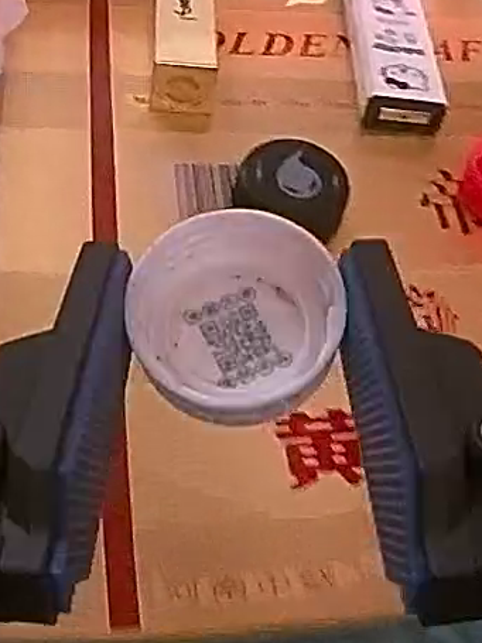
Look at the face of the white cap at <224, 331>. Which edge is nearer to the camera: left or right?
Left.
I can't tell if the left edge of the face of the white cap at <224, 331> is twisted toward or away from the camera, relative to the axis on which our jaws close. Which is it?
Toward.
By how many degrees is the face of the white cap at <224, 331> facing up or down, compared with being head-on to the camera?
Up by 16°.
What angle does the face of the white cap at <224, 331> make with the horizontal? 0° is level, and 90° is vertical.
13°.
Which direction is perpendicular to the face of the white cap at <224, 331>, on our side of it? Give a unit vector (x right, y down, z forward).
[0.16, -0.28, -0.95]
